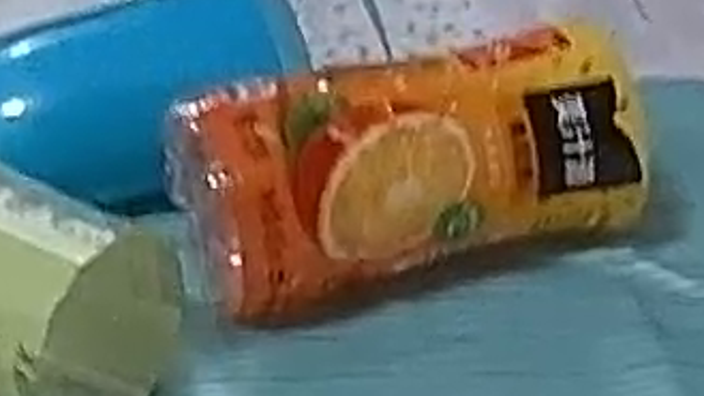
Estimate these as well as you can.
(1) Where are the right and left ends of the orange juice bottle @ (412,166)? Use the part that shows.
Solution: (644,112) and (181,227)
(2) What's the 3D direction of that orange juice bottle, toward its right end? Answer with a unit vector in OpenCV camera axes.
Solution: x=0.92, y=-0.25, z=0.30
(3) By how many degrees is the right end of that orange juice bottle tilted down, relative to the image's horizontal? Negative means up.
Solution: -14
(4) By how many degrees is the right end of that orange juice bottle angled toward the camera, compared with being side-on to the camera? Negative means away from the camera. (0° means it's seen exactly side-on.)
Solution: -21
